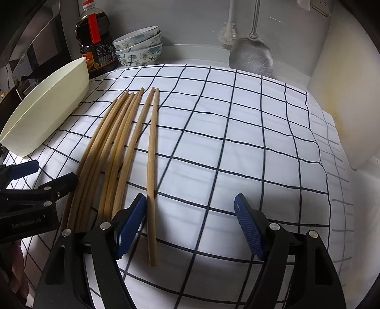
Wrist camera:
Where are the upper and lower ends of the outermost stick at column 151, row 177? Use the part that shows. column 157, row 88 and column 154, row 266
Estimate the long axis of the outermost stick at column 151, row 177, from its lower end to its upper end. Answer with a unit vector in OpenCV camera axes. x=-0.11, y=-0.81, z=0.58
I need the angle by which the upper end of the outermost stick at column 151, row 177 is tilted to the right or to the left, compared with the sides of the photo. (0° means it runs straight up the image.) Right by 1 degree.
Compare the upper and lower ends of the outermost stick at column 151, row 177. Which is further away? Upper.
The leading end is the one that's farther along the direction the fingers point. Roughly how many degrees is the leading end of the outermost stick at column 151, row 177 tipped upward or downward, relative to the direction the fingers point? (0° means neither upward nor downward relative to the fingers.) Up by 43 degrees.
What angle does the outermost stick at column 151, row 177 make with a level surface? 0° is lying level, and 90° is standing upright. 0 degrees.
